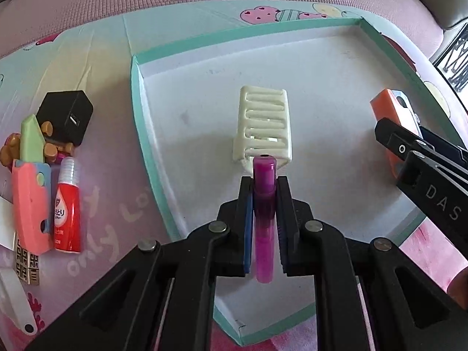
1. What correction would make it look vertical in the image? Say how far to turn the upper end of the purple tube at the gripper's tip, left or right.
Turn it right by 1 degree
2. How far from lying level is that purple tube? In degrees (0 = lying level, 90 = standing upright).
37 degrees
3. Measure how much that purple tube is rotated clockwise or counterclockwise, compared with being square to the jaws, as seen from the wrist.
Counterclockwise by 2 degrees
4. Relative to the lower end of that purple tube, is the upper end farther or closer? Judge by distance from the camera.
Closer
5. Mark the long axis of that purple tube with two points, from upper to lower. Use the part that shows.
(264, 155) and (266, 283)
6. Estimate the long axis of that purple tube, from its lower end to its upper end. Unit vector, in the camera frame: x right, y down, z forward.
x=-0.05, y=-0.94, z=-0.33
